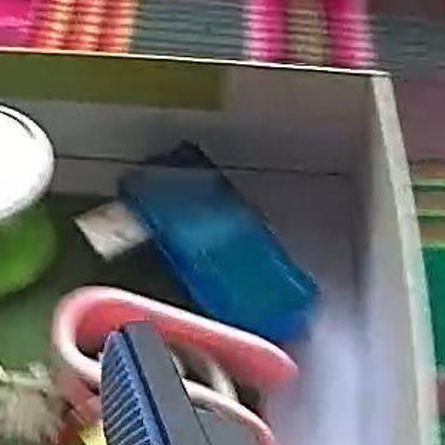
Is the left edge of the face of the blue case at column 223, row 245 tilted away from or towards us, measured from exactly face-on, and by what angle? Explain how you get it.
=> Normal (right, down, forward): (0.10, -0.60, -0.79)
Result: Towards by 7 degrees
